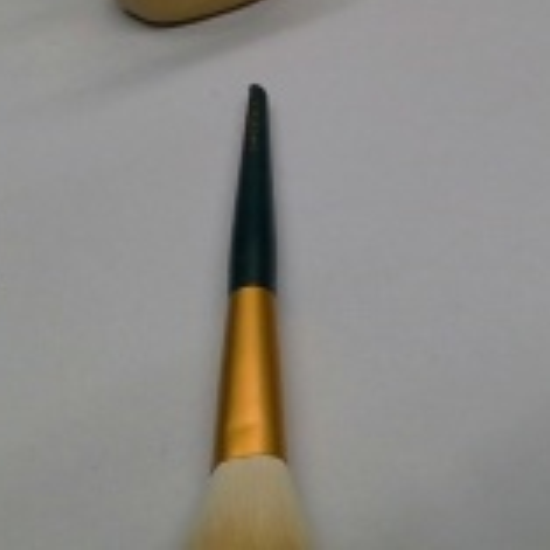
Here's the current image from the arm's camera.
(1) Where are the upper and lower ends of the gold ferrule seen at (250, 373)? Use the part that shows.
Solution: (251, 288) and (250, 464)
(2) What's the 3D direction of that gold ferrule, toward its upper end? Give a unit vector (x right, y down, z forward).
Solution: (-0.02, -0.75, 0.66)
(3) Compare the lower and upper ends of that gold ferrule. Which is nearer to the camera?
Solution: lower
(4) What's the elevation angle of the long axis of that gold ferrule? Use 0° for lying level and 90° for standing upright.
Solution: 2°
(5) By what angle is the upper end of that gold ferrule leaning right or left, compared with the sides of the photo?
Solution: 0°
